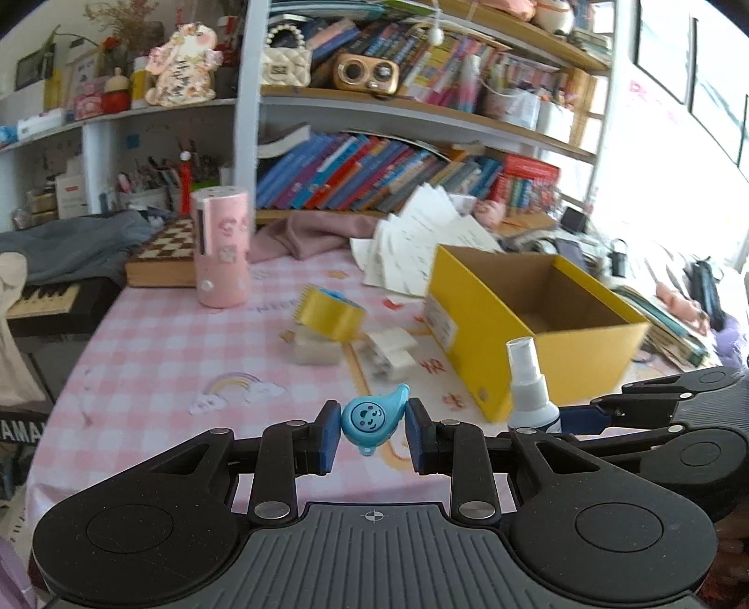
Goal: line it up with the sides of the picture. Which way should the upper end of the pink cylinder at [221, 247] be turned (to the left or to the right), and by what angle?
turn it right by 1°
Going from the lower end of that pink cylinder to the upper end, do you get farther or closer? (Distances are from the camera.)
closer
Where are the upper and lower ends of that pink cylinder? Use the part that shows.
[222, 186] and [223, 308]
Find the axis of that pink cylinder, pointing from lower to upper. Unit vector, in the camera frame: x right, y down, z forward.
(0.16, -0.87, -0.46)
